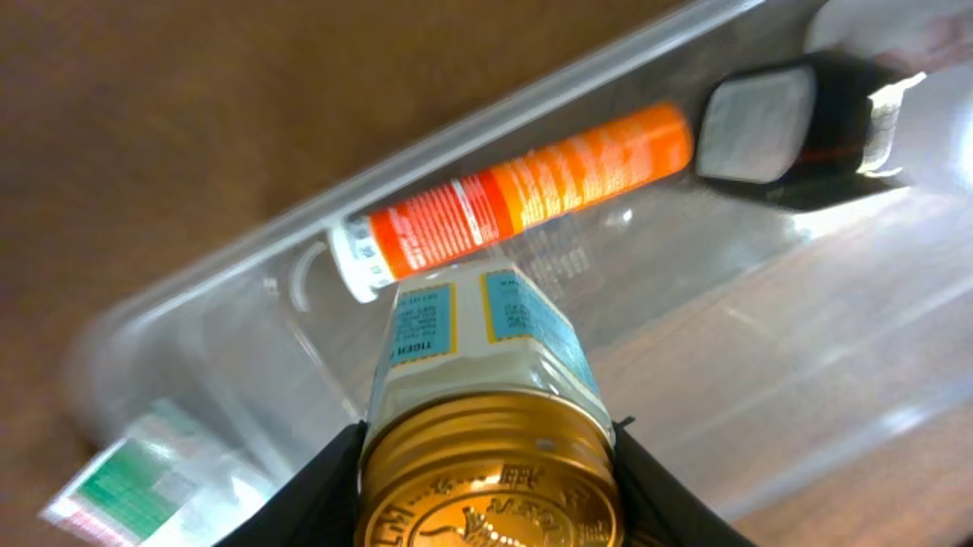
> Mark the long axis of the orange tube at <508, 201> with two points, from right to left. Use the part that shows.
<689, 129> and <339, 268>
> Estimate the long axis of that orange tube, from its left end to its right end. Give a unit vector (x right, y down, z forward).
x=0.93, y=-0.37, z=0.01
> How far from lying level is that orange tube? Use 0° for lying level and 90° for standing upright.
1°
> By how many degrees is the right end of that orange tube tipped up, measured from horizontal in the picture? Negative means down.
22
